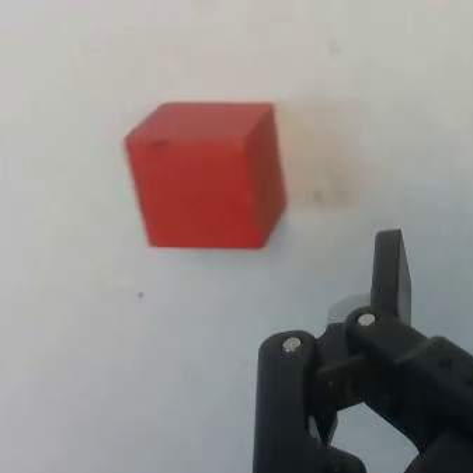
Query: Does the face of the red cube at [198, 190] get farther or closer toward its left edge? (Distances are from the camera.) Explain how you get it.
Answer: Normal (right, down, forward): [-0.26, 0.45, -0.85]
Result: farther
